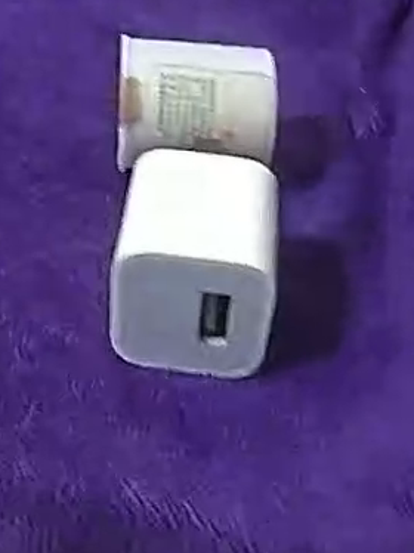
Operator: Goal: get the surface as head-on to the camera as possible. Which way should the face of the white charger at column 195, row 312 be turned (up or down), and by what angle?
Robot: turn it up by 39°
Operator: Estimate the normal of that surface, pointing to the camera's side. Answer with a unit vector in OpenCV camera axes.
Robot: x=-0.10, y=0.59, z=-0.80
